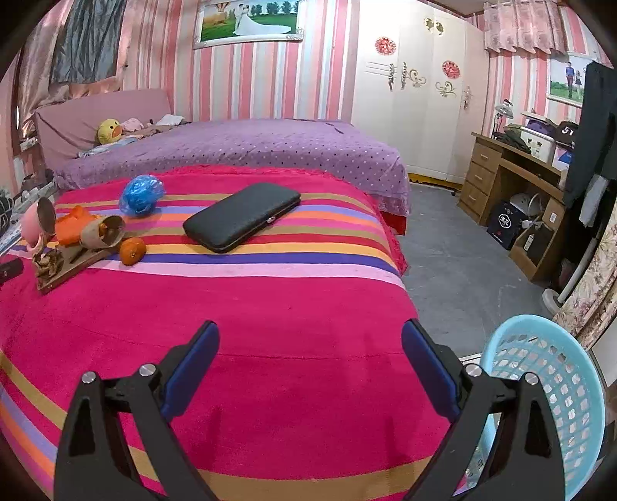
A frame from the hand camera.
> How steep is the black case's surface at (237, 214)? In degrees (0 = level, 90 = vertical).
5 degrees
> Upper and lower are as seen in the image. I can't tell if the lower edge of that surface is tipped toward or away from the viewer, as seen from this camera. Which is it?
Toward
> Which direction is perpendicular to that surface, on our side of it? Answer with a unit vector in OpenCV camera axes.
[0.08, -0.76, -0.64]
